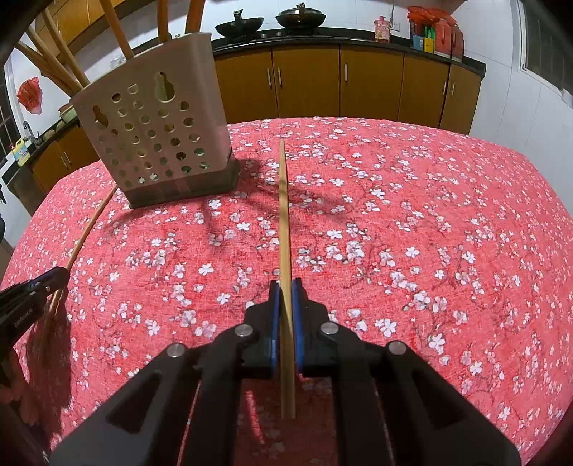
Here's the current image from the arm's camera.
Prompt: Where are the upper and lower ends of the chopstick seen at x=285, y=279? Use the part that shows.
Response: x=282, y=138 and x=288, y=418

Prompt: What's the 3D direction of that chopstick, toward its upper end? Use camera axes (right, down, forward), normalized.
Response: (-0.02, -0.76, 0.65)

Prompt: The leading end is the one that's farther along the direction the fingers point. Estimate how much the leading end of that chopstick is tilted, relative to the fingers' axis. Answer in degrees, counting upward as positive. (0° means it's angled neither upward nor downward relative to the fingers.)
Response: 34

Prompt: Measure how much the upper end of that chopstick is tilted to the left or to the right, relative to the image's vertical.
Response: to the left by 1 degree

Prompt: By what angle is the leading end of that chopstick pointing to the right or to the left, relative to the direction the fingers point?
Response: to the left by 1 degree

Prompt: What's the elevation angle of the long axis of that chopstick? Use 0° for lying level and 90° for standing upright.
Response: 1 degree

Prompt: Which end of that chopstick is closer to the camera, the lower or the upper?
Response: the lower end

